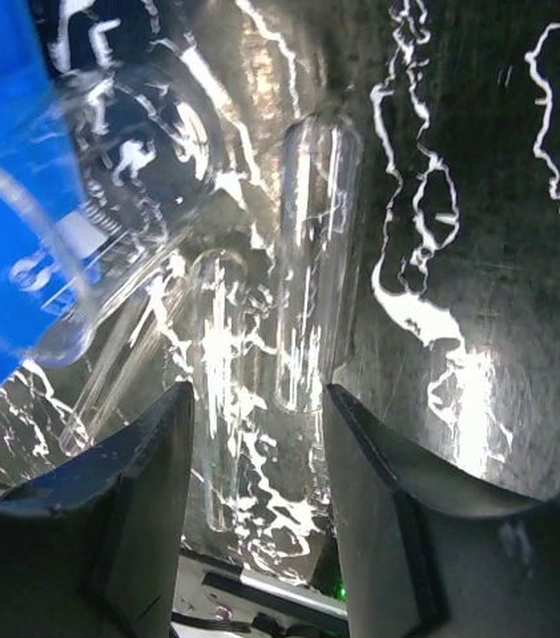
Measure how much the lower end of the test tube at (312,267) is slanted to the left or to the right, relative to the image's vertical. 4 degrees left.
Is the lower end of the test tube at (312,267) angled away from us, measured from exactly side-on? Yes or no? Yes.
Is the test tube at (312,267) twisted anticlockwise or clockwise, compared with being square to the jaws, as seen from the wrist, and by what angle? 0 degrees.
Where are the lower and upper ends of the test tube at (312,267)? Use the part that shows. (302,413) and (323,112)
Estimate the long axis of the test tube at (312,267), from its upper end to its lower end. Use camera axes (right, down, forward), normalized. (-0.01, 0.74, 0.67)
